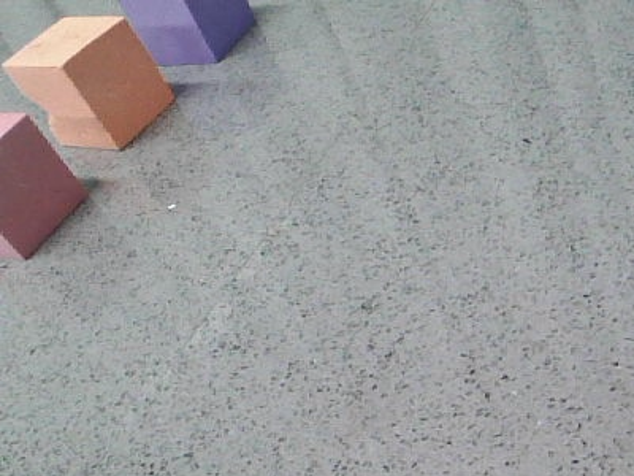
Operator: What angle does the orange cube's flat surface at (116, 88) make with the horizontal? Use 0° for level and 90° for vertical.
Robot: 89 degrees.
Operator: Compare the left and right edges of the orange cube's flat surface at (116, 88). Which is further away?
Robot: The right edge.
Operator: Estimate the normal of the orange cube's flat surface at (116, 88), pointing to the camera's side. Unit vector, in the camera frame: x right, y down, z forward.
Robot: [0.74, 0.10, -0.66]
